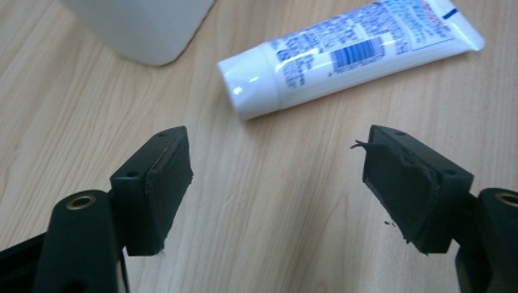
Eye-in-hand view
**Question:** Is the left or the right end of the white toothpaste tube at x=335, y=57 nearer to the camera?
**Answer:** left

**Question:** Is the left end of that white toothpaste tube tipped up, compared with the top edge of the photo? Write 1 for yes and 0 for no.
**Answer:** 0

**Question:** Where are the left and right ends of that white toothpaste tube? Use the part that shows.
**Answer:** x=227, y=92 and x=481, y=10

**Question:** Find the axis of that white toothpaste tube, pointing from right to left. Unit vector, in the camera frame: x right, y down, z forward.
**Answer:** [-0.94, 0.32, -0.09]

